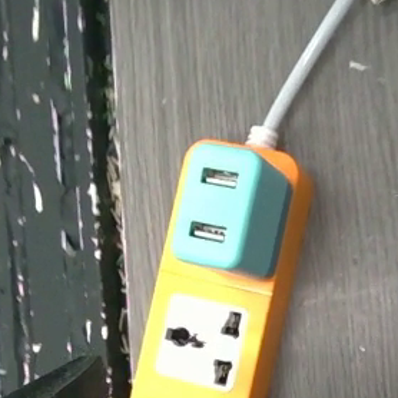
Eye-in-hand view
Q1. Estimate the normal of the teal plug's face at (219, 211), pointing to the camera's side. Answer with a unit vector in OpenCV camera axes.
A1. [-0.40, -0.19, -0.90]

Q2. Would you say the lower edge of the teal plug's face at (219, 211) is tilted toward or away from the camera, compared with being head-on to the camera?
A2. Toward.

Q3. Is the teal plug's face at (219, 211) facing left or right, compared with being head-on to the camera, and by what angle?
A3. Left by 22°.

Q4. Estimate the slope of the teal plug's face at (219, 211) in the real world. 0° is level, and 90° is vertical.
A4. 4°.

